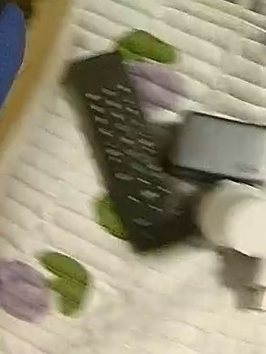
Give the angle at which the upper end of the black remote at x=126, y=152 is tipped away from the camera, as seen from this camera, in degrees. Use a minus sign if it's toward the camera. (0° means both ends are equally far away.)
12
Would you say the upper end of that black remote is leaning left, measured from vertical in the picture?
Yes
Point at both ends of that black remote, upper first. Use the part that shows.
x=92, y=56 and x=164, y=246
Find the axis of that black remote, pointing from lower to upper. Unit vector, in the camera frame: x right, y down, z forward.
x=-0.33, y=-0.93, z=0.15
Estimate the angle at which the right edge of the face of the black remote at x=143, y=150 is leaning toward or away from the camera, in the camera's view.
Away from the camera by 3°
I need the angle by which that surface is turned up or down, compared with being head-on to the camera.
Up by 13°
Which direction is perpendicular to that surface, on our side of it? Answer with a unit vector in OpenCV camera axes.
x=0.03, y=-0.17, z=-0.99
